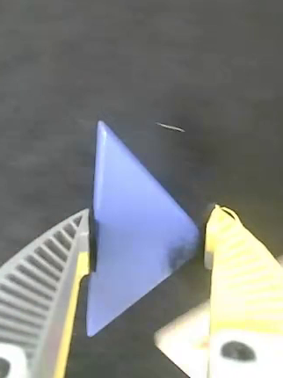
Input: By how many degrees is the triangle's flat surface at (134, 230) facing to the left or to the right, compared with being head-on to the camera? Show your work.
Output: Normal (right, down, forward): x=0.23, y=0.47, z=-0.85
Result: right by 15 degrees
